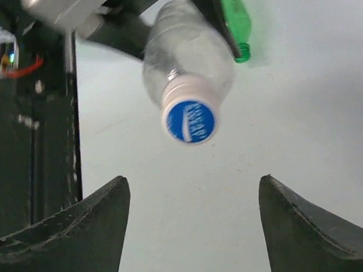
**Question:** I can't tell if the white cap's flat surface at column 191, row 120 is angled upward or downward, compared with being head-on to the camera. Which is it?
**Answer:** down

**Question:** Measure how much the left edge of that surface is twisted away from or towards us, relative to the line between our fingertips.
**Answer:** 2 degrees towards

